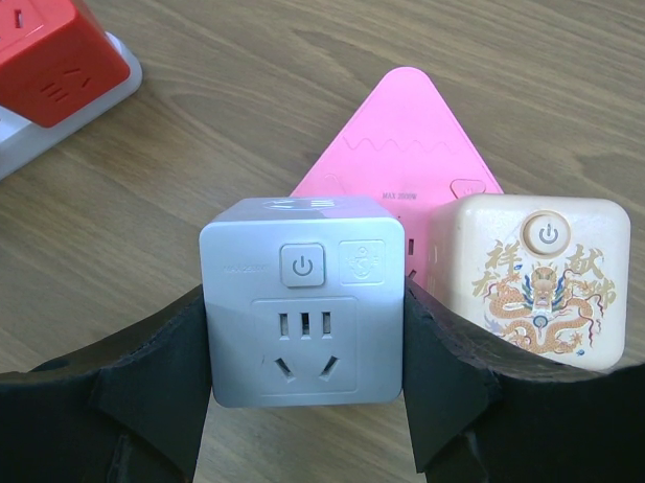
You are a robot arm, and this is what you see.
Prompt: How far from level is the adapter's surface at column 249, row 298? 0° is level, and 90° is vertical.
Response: 22 degrees

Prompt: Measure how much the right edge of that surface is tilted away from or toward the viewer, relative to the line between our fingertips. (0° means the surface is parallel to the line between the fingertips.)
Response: 3 degrees away from the viewer

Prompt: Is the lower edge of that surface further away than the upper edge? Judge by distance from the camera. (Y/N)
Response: Y

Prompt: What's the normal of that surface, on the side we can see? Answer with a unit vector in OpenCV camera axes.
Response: (0.04, 0.15, -0.99)

